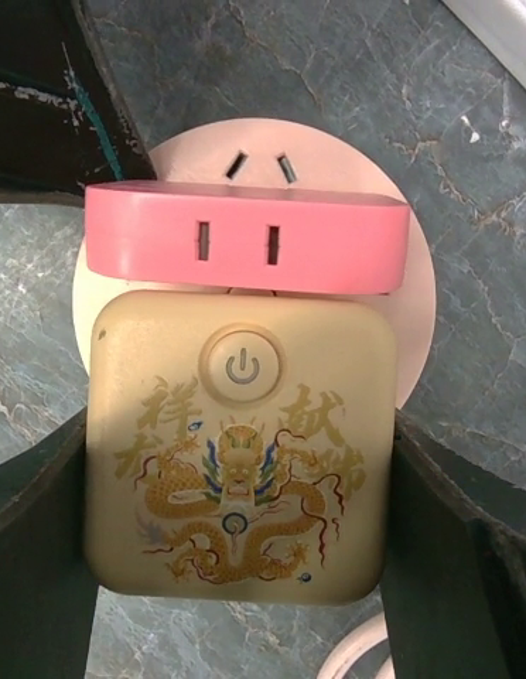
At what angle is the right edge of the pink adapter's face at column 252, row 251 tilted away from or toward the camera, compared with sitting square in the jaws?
1° toward
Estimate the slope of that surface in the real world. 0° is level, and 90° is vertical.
1°
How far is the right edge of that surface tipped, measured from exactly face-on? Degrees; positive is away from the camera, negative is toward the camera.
-1
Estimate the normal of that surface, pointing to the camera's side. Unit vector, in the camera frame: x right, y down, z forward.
x=0.00, y=0.09, z=-1.00
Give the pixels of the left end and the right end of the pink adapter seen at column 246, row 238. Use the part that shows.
column 84, row 230 and column 408, row 247
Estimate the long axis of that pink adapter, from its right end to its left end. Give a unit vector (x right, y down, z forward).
x=-1.00, y=-0.05, z=0.00
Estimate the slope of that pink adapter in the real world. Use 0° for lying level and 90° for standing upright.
1°
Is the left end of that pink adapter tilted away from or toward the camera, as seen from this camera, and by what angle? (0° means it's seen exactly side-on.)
2° away
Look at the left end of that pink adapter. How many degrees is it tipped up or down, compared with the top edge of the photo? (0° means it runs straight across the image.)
3° up
